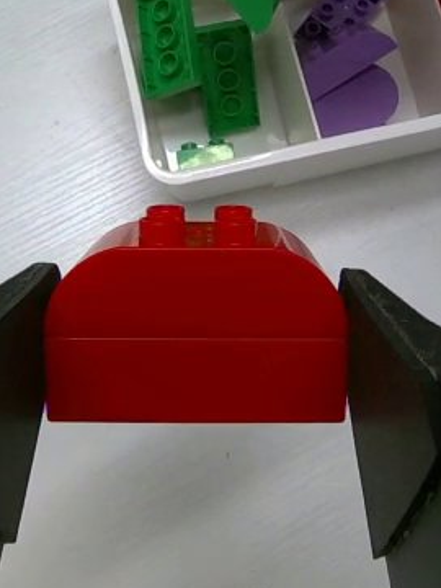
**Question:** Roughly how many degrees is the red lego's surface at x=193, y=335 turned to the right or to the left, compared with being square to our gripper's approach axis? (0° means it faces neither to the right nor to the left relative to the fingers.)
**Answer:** 2 deg right

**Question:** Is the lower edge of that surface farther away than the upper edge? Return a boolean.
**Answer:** true

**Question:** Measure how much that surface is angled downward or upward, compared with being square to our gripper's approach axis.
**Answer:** 41 deg up

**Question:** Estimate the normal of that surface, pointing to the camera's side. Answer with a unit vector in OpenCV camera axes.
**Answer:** (0.01, 0.29, -0.96)

